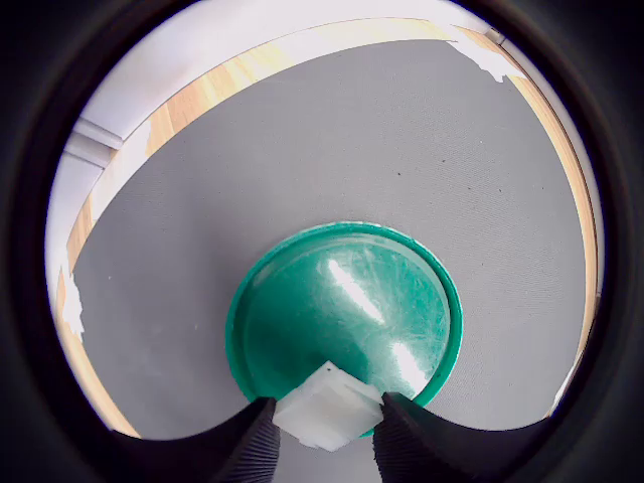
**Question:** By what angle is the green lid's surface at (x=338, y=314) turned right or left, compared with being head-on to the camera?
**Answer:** 4 deg right

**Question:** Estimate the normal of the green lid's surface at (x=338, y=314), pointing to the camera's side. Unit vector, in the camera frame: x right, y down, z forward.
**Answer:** [0.01, -0.05, -1.00]

